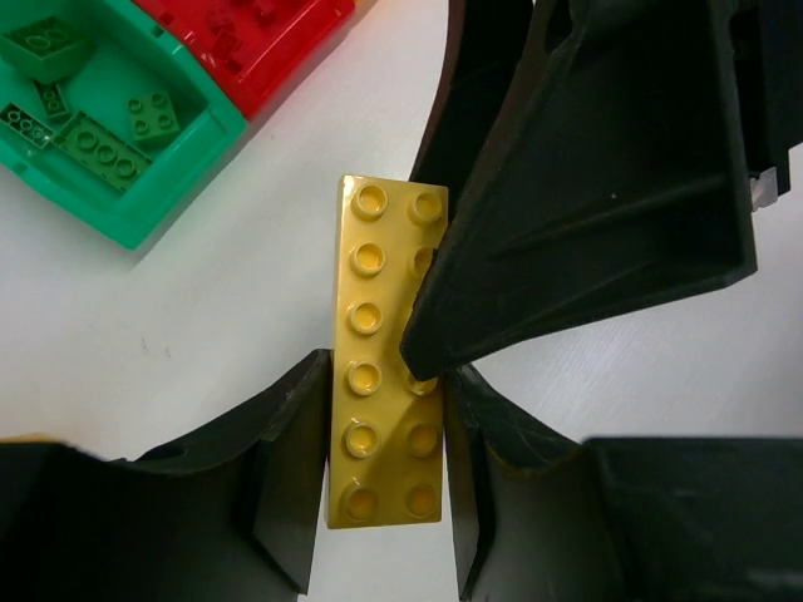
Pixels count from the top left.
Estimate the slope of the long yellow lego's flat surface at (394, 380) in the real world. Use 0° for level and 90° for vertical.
4 degrees

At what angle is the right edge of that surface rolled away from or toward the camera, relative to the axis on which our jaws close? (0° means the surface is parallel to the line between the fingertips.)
13 degrees away from the camera

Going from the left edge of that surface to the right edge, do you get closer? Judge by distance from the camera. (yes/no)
no

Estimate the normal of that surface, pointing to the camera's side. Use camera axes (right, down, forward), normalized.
x=0.20, y=-0.10, z=-0.97

